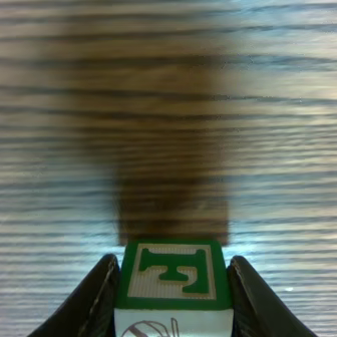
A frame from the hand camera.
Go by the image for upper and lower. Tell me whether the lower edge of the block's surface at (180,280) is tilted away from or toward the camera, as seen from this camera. toward
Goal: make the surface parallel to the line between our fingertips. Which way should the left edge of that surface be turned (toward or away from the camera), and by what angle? turn it away from the camera by 1°
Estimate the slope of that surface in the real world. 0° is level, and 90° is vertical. 86°
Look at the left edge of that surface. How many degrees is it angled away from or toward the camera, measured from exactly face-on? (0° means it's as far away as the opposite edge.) toward by 3°
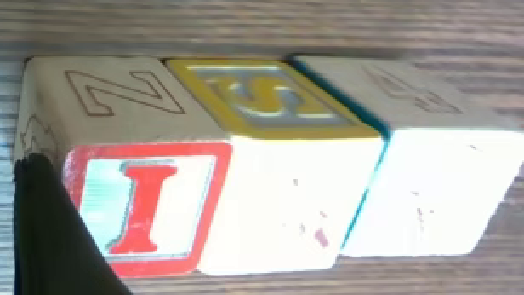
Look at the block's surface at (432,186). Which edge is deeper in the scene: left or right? right
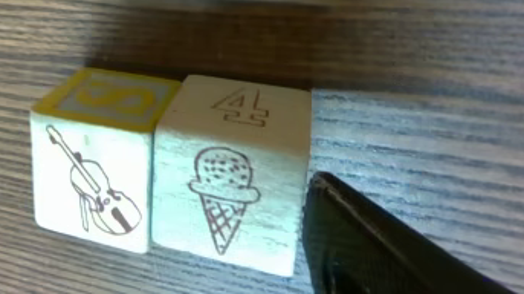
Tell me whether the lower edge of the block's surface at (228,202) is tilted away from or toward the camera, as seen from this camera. away
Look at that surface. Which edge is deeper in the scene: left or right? left
